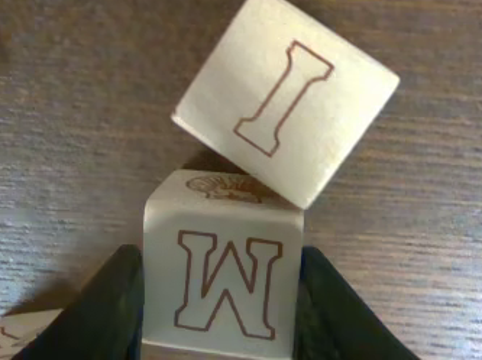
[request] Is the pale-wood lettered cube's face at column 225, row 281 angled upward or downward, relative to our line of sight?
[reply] down
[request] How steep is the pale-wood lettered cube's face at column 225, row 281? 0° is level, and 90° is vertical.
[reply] 3°
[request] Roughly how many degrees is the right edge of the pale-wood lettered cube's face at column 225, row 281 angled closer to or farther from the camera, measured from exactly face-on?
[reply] closer by 6°
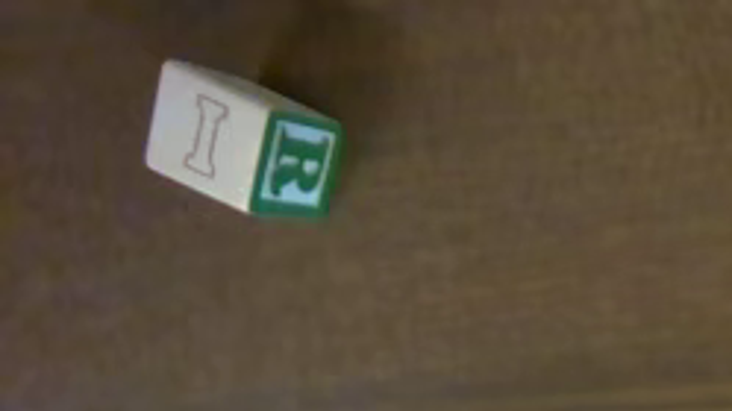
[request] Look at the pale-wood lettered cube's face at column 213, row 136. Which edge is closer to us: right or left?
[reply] right
